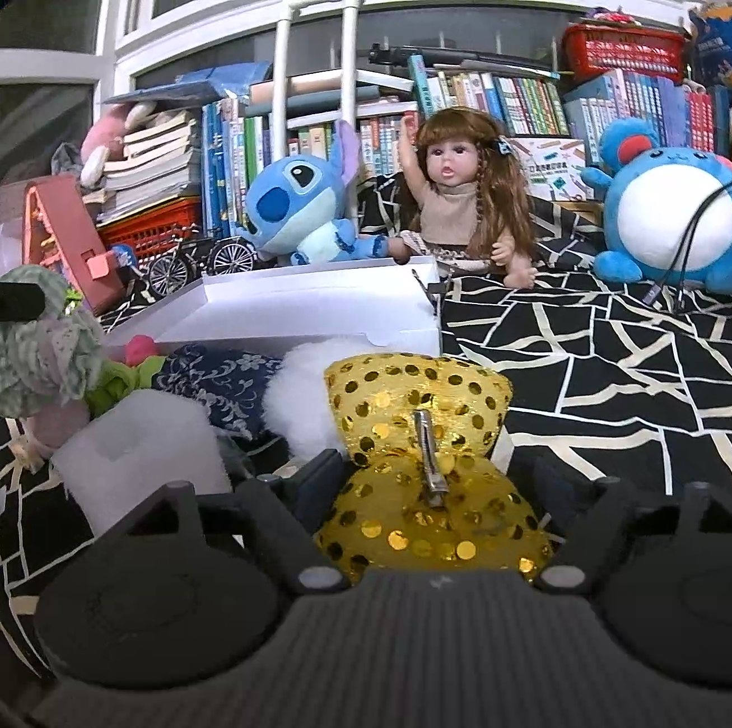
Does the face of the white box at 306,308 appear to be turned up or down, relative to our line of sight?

Up.

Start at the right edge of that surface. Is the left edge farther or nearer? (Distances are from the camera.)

Farther.

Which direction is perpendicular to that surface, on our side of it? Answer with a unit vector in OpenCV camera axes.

(-0.13, -0.89, -0.44)

